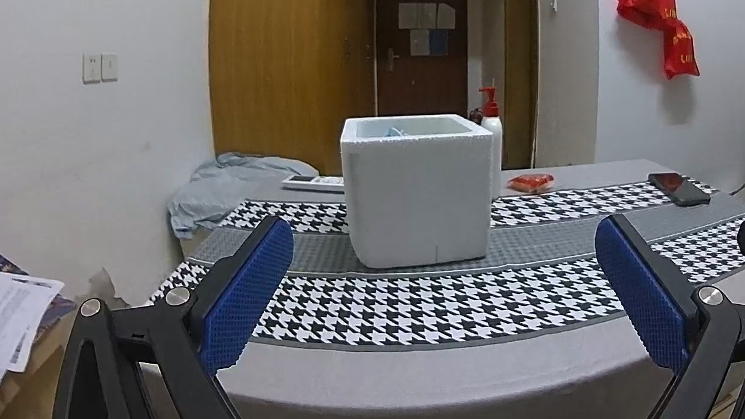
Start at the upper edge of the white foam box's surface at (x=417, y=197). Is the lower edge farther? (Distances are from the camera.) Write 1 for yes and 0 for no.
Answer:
1
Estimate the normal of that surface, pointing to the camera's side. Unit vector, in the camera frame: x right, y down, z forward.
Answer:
(0.05, 0.37, -0.93)
